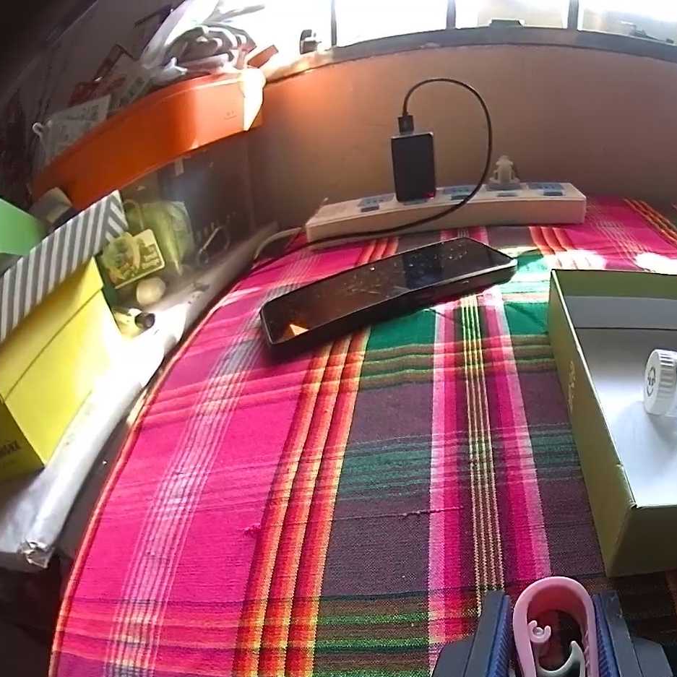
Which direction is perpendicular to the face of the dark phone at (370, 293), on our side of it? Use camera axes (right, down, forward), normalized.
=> (-0.26, -0.84, -0.48)
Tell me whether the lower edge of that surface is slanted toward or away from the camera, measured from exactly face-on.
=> Toward.
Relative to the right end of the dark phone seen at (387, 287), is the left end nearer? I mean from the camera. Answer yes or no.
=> Yes.
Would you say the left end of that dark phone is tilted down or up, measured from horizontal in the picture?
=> Down.
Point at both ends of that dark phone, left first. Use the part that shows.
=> (264, 335) and (514, 254)
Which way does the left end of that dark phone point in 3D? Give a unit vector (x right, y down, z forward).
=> (-0.94, 0.34, -0.11)
